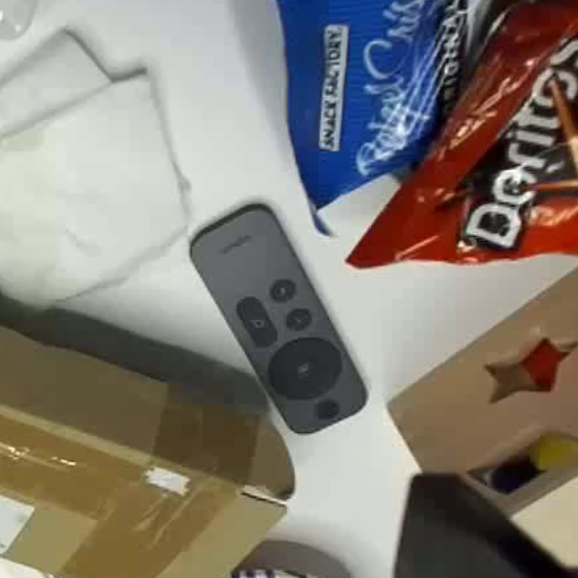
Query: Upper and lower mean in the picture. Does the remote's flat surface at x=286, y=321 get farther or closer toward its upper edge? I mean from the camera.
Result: Closer.
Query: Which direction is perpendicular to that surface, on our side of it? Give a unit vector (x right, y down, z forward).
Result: x=0.19, y=0.42, z=-0.89
